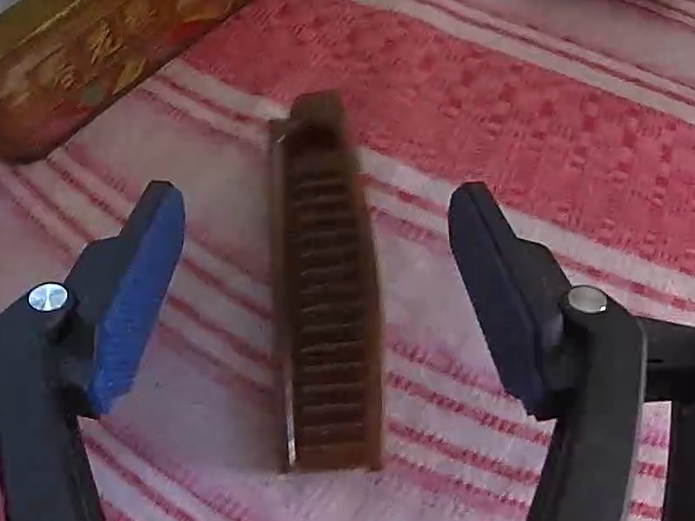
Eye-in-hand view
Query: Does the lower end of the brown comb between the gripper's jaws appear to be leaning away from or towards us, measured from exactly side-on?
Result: Towards
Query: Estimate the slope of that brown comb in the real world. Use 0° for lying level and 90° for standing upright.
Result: 9 degrees
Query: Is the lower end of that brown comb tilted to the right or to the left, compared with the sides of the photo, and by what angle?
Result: Right by 5 degrees
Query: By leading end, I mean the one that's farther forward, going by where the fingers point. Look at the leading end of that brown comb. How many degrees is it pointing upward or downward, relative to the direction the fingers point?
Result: Up by 42 degrees
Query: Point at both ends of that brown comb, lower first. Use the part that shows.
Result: (x=340, y=471) and (x=306, y=93)
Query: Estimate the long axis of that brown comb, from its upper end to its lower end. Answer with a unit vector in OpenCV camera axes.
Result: [0.10, 0.98, -0.18]
